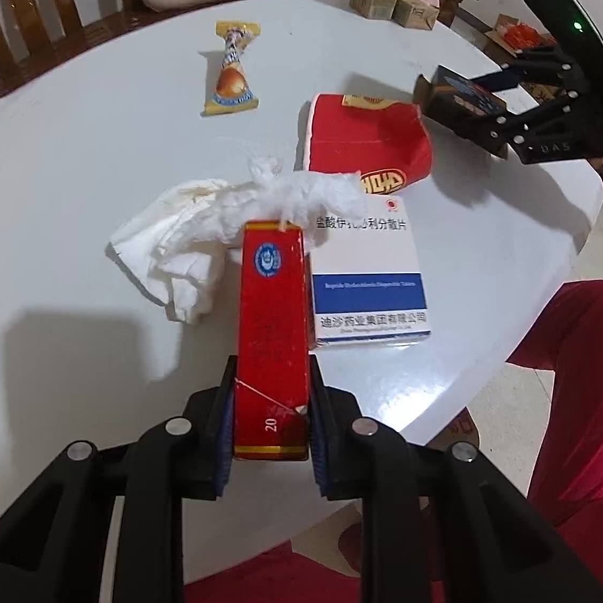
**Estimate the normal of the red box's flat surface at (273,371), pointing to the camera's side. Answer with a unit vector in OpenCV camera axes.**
[0.05, -0.50, -0.86]

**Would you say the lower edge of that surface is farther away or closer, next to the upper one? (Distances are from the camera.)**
Closer

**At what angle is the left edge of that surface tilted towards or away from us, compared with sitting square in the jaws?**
Away from us by 2 degrees

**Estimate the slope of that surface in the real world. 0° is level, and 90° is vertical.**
14 degrees

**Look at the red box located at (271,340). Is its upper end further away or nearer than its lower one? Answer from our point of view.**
Further away

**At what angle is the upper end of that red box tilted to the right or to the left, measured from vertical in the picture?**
0 degrees

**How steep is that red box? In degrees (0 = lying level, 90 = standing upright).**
13 degrees

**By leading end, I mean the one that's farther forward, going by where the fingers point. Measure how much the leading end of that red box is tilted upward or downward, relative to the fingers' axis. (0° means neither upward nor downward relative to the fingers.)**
Upward by 42 degrees

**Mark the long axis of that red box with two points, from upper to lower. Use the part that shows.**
(271,221) and (270,459)

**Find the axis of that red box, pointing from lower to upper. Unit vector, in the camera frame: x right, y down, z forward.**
[-0.04, -0.87, 0.49]

